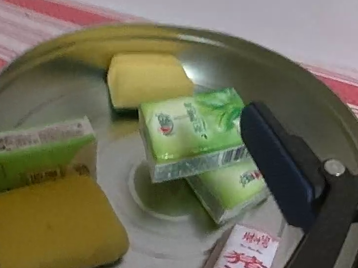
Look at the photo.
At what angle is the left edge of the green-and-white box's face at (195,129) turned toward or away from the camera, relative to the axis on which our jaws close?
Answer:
Away from the camera by 2 degrees
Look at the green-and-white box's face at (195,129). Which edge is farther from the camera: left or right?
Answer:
The right edge
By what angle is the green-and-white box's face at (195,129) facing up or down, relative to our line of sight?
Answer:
Up by 35 degrees
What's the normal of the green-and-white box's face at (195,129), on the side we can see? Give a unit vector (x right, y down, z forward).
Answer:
x=0.12, y=-0.55, z=-0.83
